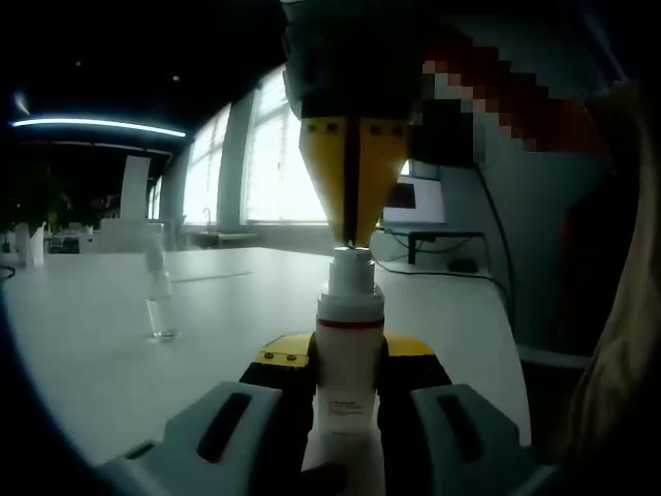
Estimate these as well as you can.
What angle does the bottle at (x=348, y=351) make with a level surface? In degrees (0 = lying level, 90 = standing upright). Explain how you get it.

Ends: lower (x=341, y=452); upper (x=352, y=247)
Axis, upper to lower (right, down, forward): x=-0.03, y=1.00, z=0.05
Up: x=0.02, y=-1.00, z=-0.09
Result: 87°

